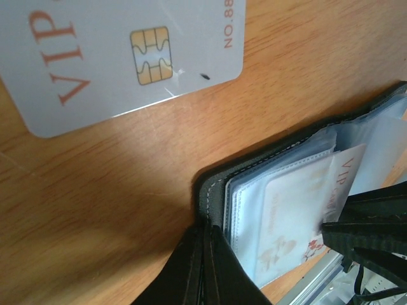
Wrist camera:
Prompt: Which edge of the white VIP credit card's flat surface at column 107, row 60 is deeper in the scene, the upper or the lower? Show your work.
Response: Normal (right, down, forward): (0.57, 0.44, -0.69)
Result: the lower edge

